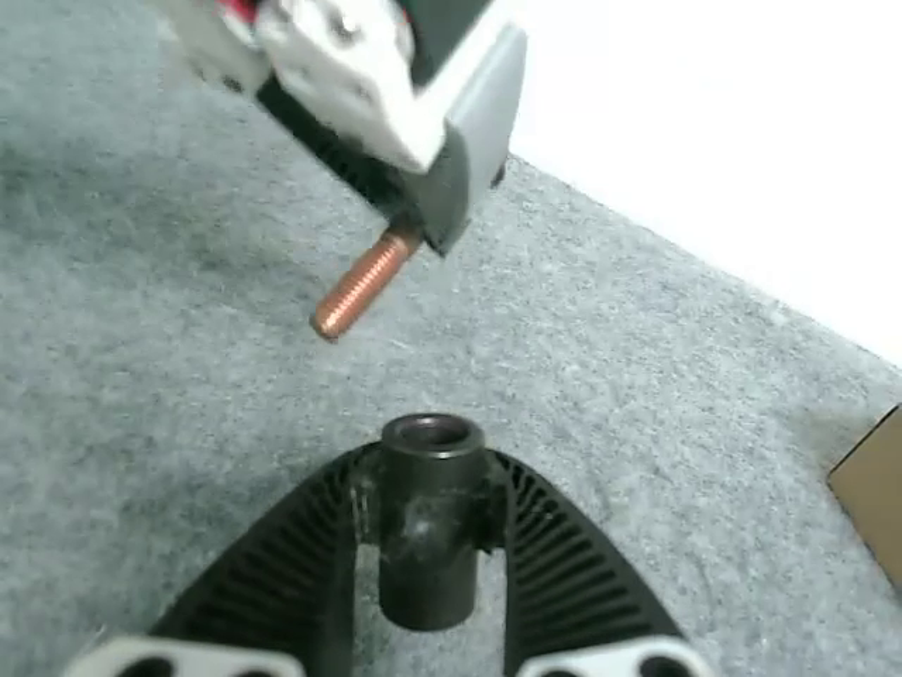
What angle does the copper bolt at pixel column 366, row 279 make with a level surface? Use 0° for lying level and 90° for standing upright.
25 degrees
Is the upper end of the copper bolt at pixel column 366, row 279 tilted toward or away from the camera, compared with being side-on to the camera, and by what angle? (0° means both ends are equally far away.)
away from the camera by 25 degrees
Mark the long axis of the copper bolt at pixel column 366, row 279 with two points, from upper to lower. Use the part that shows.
column 413, row 225 and column 318, row 333
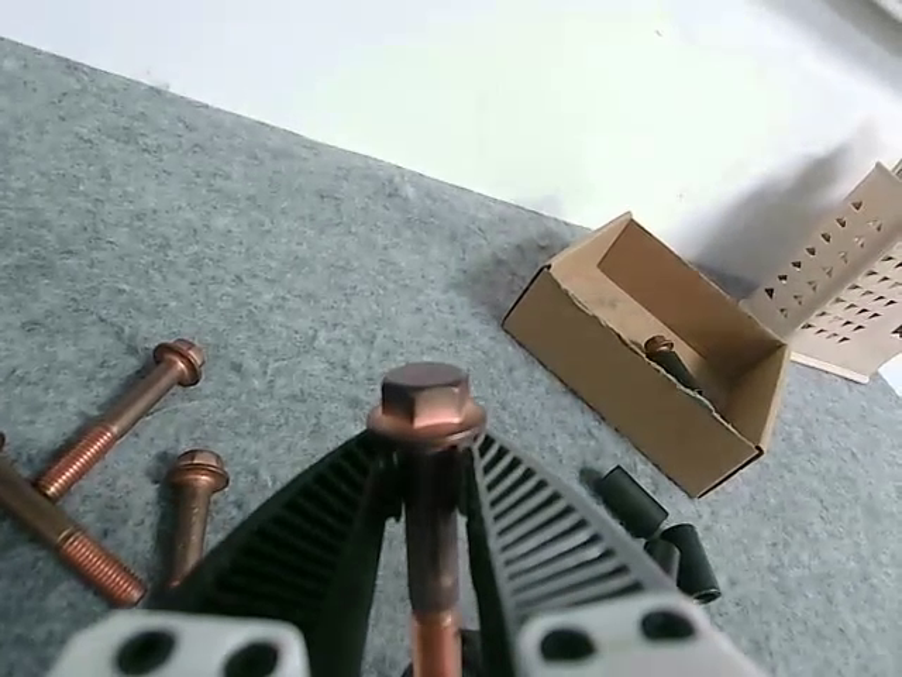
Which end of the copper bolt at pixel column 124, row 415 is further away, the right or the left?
the right end
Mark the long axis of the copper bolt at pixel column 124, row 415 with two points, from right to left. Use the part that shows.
column 197, row 346 and column 42, row 493
